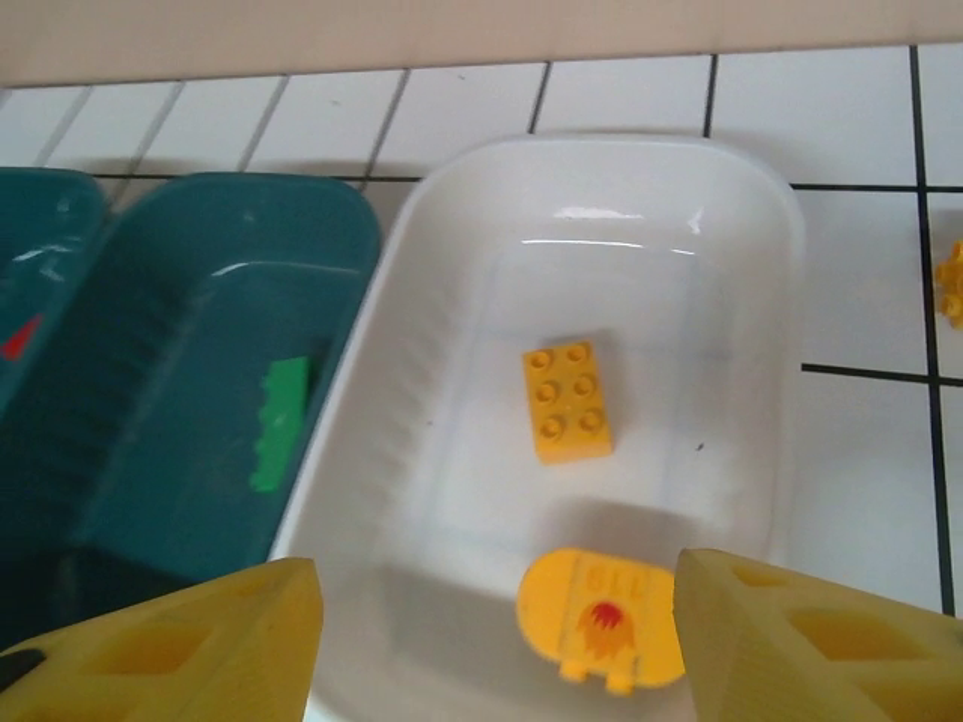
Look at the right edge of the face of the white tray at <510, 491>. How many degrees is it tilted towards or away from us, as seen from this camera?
Towards us by 11°.
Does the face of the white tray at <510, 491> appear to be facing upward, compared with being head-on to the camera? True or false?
True.
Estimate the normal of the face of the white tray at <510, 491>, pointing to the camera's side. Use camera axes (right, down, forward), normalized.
(-0.24, -0.42, -0.88)
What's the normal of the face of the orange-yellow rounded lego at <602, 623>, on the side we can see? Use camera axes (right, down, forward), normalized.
(-0.26, -0.42, -0.87)
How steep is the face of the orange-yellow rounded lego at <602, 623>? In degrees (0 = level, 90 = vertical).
2°.
